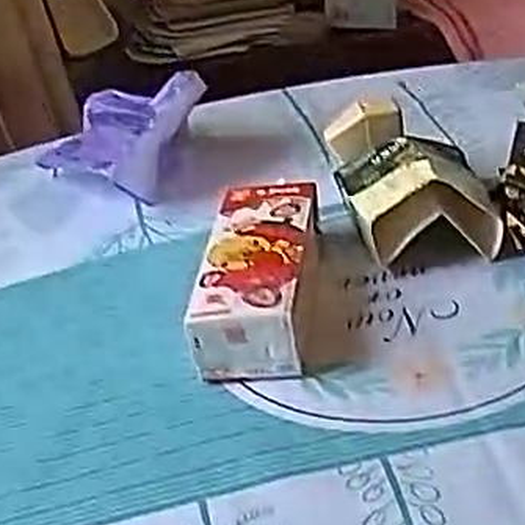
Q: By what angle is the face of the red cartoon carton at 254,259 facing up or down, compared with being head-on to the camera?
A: up by 59 deg
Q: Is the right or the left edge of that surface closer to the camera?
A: the right edge
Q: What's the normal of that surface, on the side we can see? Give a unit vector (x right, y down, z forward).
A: x=-0.15, y=-0.85, z=-0.51
